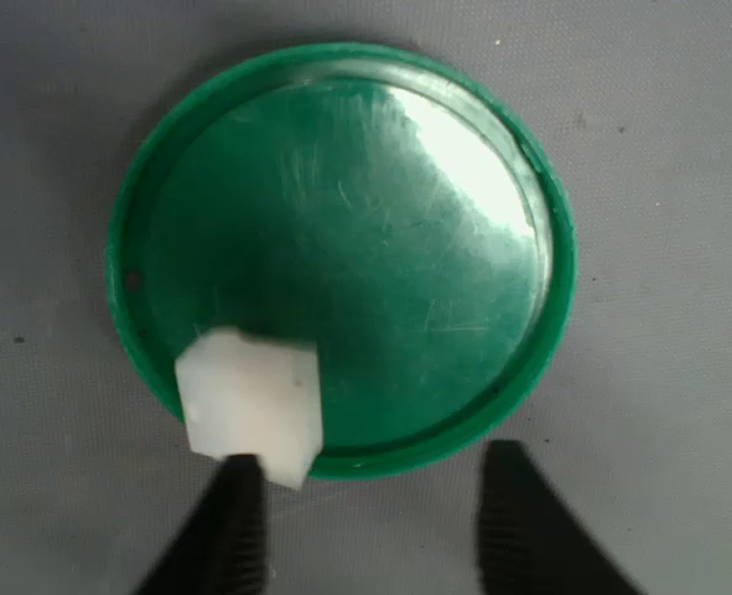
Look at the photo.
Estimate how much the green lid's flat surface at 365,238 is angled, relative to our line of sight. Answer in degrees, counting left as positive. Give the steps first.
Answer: Normal (right, down, forward): x=0.06, y=0.41, z=-0.91
Result: -3
